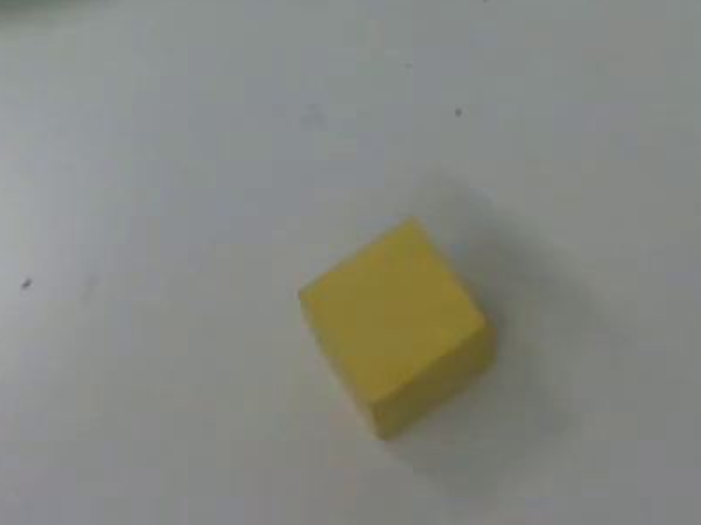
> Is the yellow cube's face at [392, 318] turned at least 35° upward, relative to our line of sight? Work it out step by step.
Normal (right, down, forward): (-0.08, -0.32, -0.94)
Result: Nope
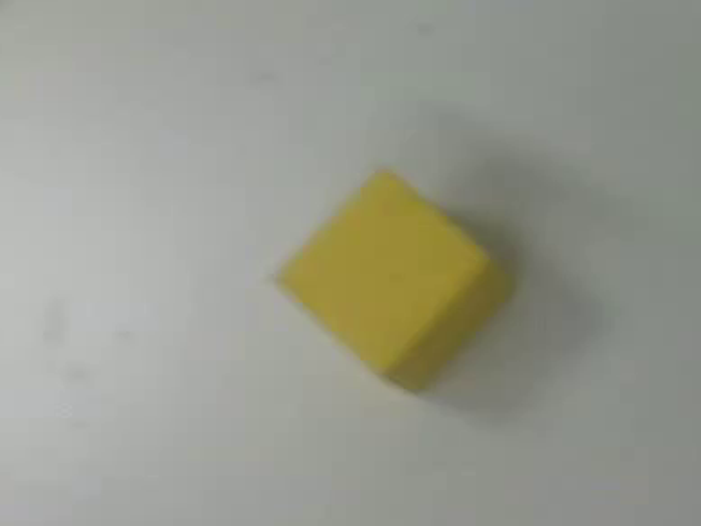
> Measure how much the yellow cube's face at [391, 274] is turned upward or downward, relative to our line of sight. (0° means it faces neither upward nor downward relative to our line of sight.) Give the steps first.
Normal (right, down, forward): (-0.25, -0.22, -0.94)
Result: Up by 13°
